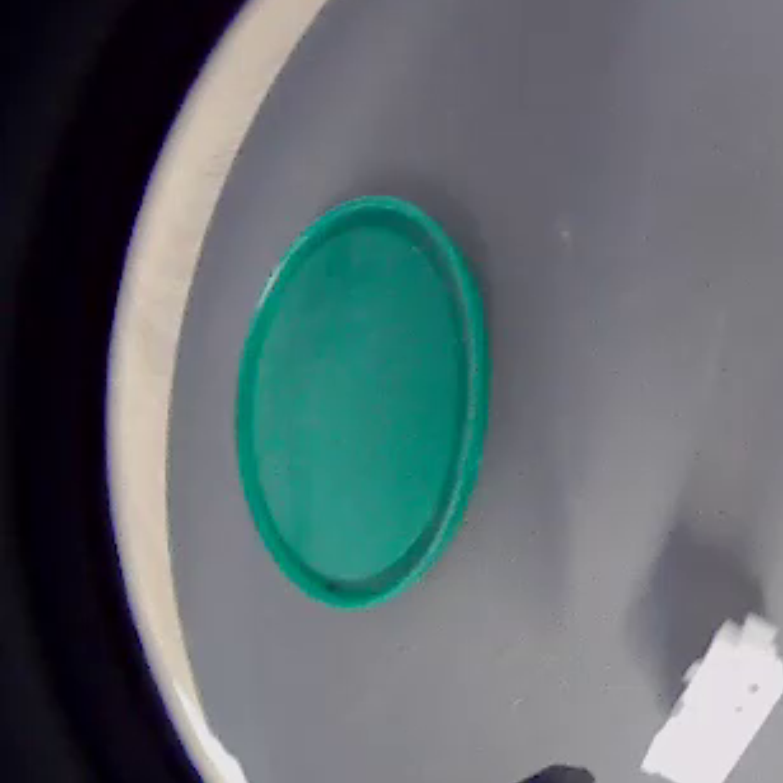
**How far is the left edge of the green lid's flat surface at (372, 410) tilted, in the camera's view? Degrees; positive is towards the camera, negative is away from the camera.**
-35

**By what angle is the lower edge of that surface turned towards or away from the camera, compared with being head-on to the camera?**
Towards the camera by 6 deg

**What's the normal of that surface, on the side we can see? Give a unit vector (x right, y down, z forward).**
[-0.55, -0.11, -0.83]

